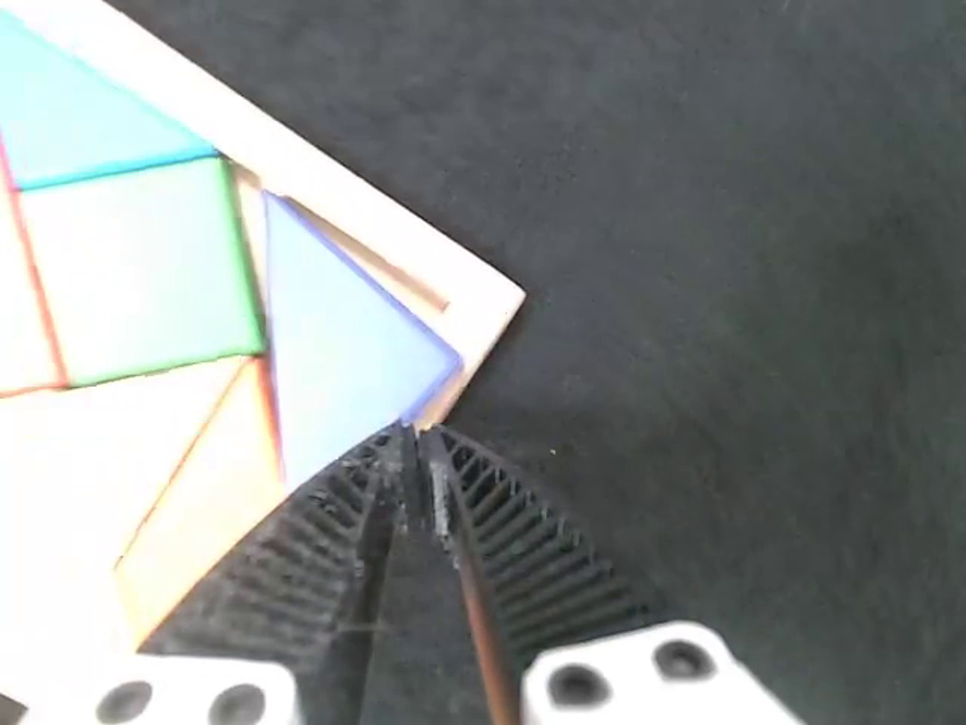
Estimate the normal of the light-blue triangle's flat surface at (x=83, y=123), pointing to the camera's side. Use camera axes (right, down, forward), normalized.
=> (0.12, 0.16, -0.98)
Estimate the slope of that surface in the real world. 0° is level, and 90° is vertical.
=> 1 degree.
